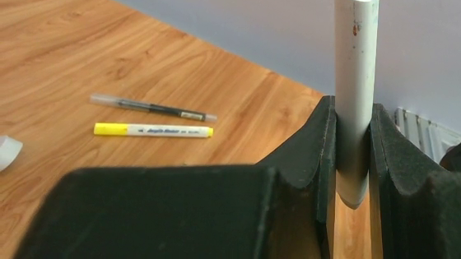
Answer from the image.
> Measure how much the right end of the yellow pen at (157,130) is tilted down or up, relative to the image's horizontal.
Down by 2°.
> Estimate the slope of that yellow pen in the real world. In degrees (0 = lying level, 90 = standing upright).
0°.
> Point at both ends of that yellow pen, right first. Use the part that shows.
(212,132) and (94,128)
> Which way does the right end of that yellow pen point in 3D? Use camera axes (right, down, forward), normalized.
(0.95, 0.07, 0.29)
